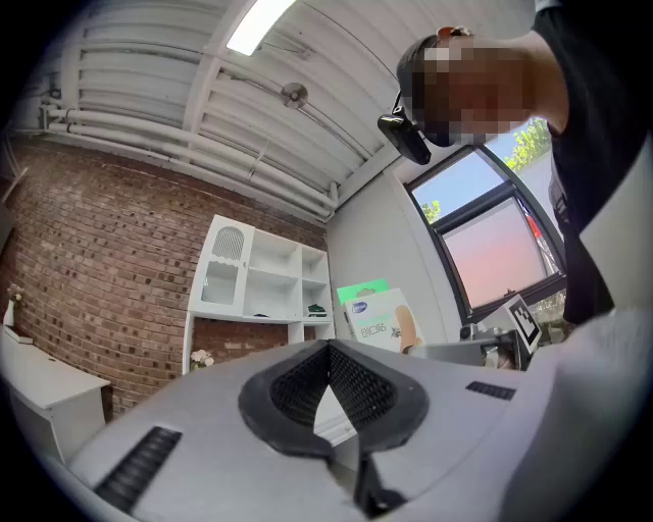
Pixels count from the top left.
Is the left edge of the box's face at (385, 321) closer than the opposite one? Yes
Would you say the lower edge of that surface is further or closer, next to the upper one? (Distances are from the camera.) Closer
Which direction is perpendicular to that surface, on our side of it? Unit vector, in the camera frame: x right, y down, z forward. x=0.09, y=-0.61, z=-0.79
